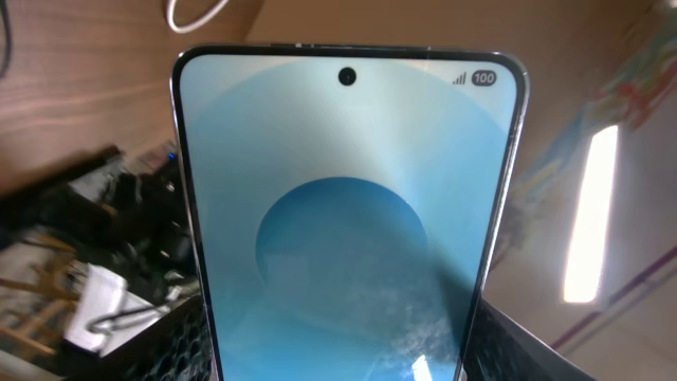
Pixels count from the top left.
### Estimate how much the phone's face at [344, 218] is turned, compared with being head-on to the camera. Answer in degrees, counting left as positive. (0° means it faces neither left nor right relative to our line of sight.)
0

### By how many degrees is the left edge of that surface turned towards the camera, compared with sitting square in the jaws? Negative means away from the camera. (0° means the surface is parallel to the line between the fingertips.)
0

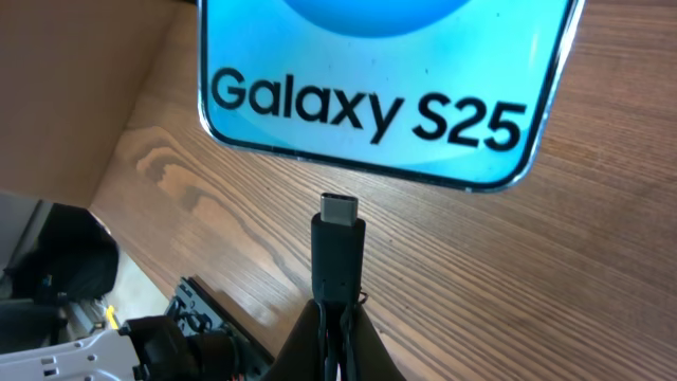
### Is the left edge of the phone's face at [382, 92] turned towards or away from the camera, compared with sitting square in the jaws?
away

